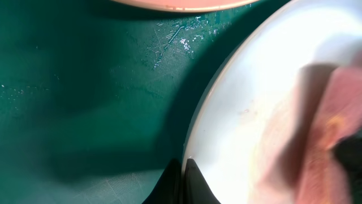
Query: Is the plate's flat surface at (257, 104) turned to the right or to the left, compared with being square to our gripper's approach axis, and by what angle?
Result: Right by 18 degrees.
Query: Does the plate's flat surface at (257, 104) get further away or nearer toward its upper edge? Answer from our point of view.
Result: Nearer.
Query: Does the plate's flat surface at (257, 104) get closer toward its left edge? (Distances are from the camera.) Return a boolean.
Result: True
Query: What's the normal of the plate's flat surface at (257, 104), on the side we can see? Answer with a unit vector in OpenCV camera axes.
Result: (0.30, 0.26, -0.92)
